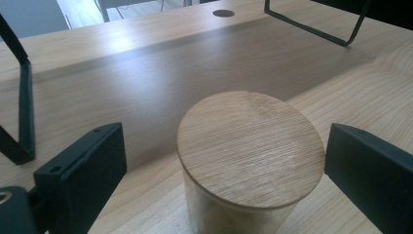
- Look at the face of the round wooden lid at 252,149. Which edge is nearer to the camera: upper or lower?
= lower
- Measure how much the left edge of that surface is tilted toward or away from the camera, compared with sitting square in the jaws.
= 1 degree toward
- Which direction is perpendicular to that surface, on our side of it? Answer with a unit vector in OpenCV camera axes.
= [0.01, -0.71, -0.70]
